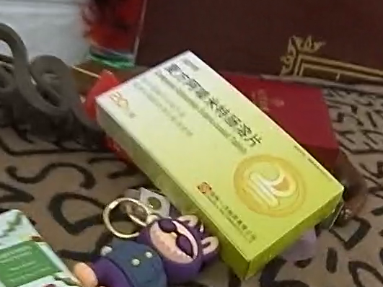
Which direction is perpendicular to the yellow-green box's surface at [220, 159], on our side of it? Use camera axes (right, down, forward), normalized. x=0.09, y=-0.65, z=-0.76
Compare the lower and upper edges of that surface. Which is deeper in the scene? upper
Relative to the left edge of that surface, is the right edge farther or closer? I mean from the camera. farther
